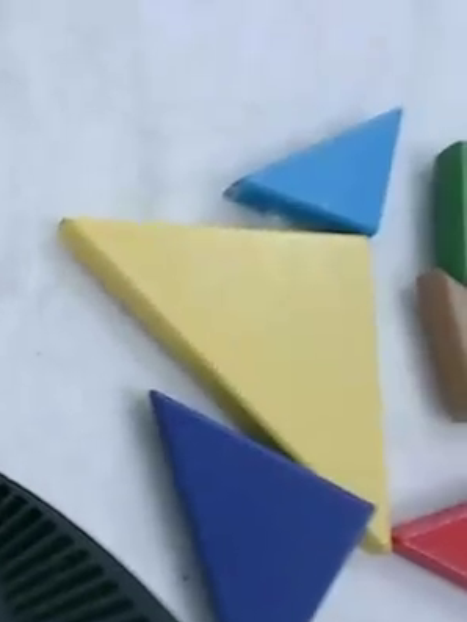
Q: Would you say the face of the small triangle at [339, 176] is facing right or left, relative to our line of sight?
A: right
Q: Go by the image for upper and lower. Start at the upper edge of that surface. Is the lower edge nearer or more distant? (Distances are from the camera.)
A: nearer
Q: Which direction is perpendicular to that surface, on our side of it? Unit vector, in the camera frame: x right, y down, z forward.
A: [0.40, -0.34, -0.85]
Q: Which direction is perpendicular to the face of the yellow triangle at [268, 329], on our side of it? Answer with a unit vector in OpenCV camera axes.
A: [0.39, -0.28, -0.88]
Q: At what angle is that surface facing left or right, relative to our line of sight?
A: 26 deg right
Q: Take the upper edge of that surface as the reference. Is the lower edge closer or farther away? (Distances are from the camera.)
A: closer
